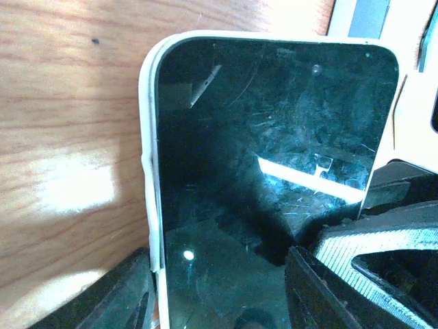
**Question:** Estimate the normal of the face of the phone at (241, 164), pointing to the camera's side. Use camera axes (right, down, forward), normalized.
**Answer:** x=0.31, y=0.34, z=-0.89

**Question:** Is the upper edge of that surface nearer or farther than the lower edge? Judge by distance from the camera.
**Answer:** nearer

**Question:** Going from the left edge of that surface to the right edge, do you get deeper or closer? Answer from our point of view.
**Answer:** deeper

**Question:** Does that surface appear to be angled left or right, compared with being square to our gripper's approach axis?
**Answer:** right

